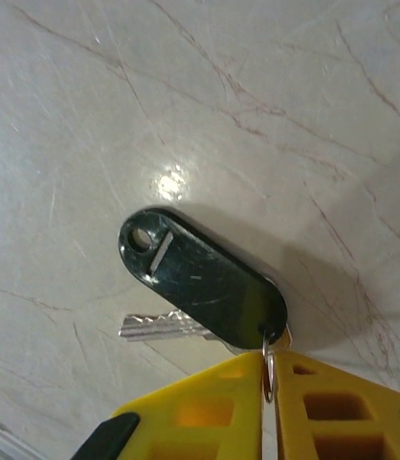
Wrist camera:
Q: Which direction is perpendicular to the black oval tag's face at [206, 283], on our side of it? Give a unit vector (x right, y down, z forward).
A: (-0.38, 0.38, -0.85)
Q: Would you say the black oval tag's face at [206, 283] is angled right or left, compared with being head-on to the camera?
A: Left.
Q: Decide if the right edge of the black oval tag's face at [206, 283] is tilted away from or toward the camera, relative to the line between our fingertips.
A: Toward the camera.
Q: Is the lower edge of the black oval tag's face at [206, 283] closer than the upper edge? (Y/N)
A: N
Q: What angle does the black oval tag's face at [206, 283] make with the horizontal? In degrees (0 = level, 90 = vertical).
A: 2 degrees.
